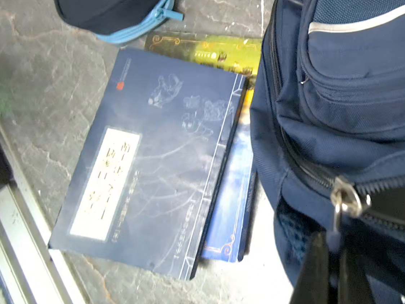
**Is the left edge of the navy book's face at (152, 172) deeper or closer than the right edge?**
Deeper.

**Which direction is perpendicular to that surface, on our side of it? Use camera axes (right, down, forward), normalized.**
x=-0.43, y=-0.01, z=-0.90

